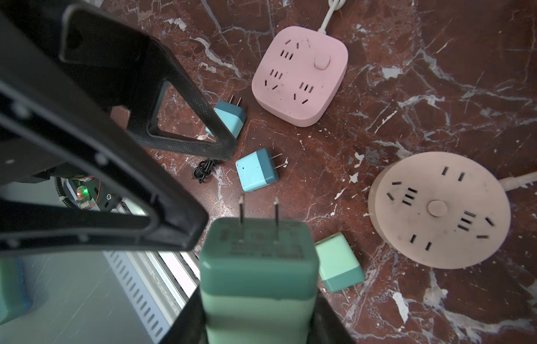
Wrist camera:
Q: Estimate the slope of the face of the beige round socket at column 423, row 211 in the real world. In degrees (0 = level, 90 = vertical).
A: 1 degree
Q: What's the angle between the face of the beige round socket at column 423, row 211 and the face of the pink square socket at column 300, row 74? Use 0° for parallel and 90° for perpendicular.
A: 0 degrees
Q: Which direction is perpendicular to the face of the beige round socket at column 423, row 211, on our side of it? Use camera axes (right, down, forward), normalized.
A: (-0.25, -0.11, -0.96)
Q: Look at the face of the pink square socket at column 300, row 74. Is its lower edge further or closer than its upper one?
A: closer
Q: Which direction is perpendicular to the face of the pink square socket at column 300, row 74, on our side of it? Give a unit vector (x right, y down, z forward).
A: (-0.24, -0.11, -0.96)
